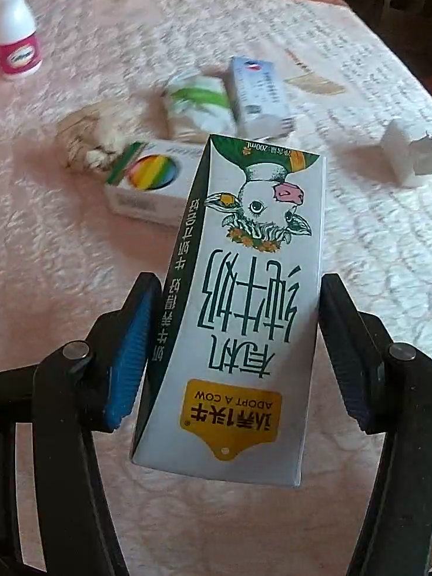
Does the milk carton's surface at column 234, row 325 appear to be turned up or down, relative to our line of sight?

Up

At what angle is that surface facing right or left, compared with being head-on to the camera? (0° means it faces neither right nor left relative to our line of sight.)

Right by 6 degrees

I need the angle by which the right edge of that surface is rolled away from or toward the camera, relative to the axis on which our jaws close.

Away by 6 degrees

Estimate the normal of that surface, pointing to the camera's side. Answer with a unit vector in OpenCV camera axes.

[0.06, -0.29, -0.95]

